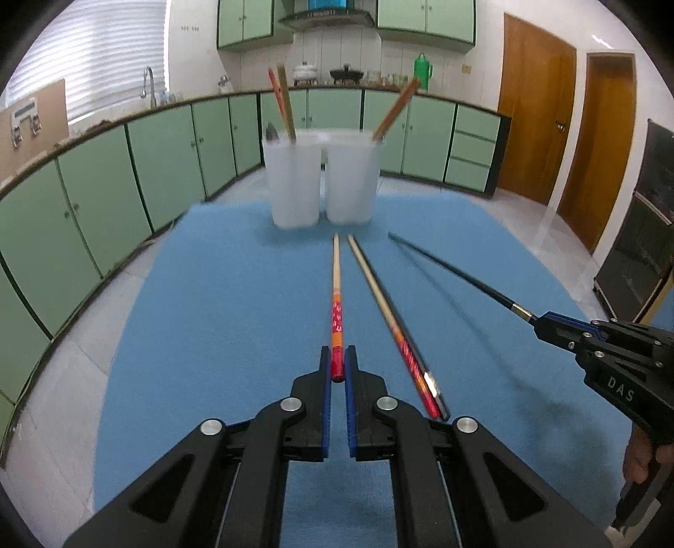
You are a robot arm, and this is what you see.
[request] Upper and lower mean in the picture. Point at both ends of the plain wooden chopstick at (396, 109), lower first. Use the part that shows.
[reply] (374, 141) and (418, 78)
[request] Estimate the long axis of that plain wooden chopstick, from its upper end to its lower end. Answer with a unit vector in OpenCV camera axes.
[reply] [-0.40, 0.45, 0.80]
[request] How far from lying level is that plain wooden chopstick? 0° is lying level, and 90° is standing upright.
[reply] 60 deg
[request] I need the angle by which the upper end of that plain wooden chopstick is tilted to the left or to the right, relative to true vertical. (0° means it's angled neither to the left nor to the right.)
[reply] right by 26 deg
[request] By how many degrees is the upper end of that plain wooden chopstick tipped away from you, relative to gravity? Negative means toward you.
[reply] -16
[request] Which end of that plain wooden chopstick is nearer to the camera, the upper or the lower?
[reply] upper
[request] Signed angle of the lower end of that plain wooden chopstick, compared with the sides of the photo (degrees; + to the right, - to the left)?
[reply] -35
